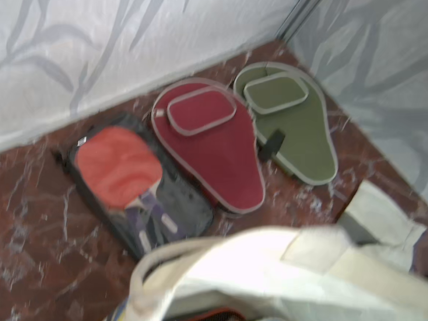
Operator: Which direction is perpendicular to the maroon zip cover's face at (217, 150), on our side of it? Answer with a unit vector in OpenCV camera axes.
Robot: [0.33, -0.41, -0.85]
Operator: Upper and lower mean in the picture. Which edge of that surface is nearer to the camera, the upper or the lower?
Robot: The lower edge.
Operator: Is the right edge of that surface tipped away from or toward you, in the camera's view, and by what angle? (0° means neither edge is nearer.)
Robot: Away from me by 22 deg.
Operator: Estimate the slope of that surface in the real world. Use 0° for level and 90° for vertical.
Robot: 7 deg.
